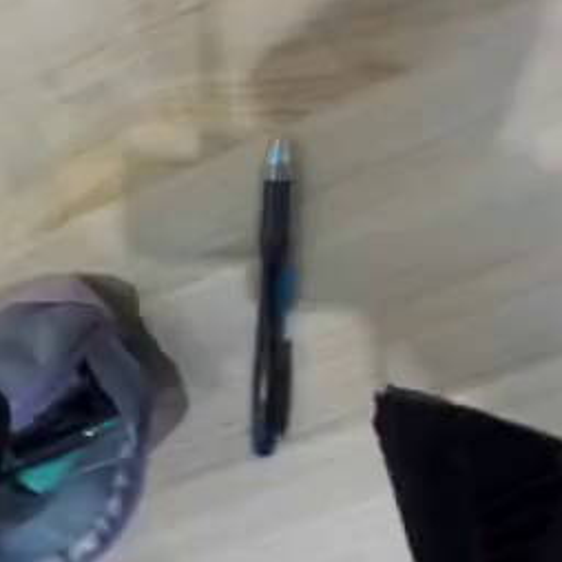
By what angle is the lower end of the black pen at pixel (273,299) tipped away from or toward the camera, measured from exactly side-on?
Away from the camera by 19 deg.
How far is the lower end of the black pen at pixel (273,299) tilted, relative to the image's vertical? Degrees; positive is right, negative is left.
-2
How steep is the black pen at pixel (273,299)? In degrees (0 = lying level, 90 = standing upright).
1 deg.
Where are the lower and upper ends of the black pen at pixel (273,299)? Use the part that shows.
(269,455) and (278,140)
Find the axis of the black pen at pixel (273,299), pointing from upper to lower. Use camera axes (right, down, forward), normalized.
(-0.03, 0.95, 0.30)
